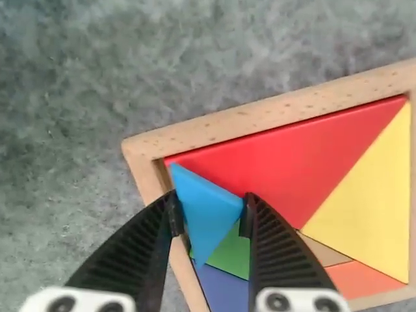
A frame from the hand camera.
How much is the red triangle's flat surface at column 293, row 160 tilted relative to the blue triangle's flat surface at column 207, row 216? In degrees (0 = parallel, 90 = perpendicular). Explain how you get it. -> Normal (right, down, forward): x=0.02, y=0.40, z=-0.92
Other normal: x=-0.07, y=0.42, z=-0.91
Result: 5 deg
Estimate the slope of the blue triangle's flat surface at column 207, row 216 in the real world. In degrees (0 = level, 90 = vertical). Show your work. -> Normal (right, down, forward): x=-0.07, y=0.42, z=-0.91
Up: x=0.07, y=0.39, z=-0.92
Result: 8 deg
